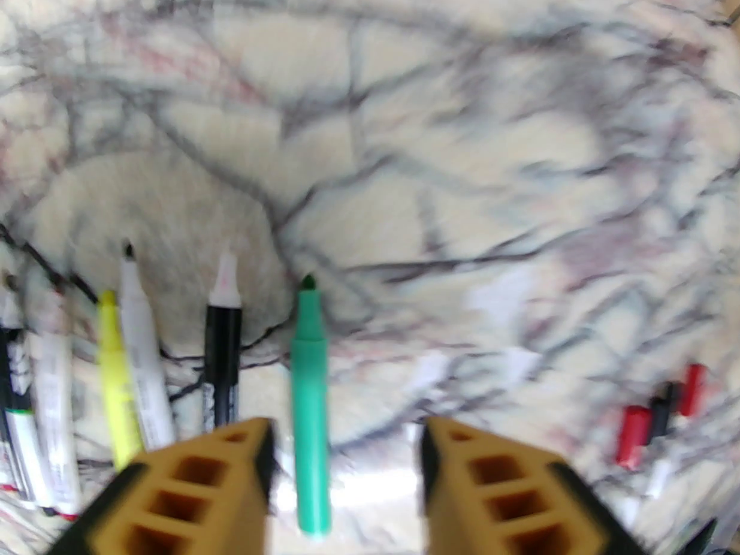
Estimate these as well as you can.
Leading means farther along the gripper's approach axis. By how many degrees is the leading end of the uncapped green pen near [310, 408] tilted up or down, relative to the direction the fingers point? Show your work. Ends: upper [309, 274]; lower [314, 536]
Axis, lower to upper (right, down, forward): x=-0.01, y=-1.00, z=0.05
Fingers: x=-0.09, y=-0.54, z=0.84
Result: up by 54 degrees
